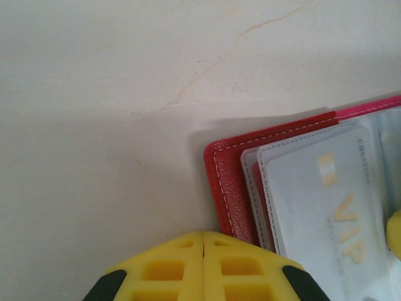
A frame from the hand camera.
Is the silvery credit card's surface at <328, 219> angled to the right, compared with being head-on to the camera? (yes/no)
yes
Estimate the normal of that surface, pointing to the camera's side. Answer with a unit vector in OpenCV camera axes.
x=0.30, y=0.01, z=-0.95
